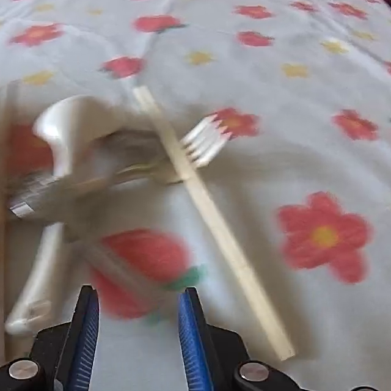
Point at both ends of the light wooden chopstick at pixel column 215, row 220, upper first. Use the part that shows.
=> column 136, row 85 and column 287, row 359
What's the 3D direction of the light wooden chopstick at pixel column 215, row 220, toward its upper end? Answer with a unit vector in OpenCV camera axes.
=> [-0.40, -0.72, 0.57]
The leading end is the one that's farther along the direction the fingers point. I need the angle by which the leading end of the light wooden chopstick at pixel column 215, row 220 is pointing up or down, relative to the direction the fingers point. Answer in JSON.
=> {"direction": "up", "degrees": 36}
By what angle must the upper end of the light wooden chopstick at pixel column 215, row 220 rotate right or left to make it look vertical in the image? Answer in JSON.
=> {"turn": "right", "degrees": 29}
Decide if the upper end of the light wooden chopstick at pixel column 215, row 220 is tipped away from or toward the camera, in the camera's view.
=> Away.
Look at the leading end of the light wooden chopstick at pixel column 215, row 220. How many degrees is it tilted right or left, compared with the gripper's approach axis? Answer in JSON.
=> {"direction": "left", "degrees": 22}
